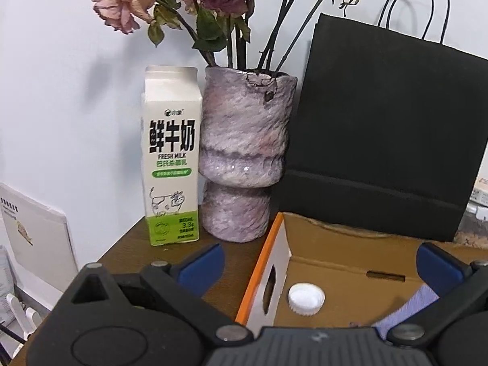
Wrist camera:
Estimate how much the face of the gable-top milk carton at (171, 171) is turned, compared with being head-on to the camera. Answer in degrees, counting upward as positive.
-21

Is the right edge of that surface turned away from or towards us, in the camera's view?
away

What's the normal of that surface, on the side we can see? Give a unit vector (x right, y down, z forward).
(0.37, 0.38, -0.85)

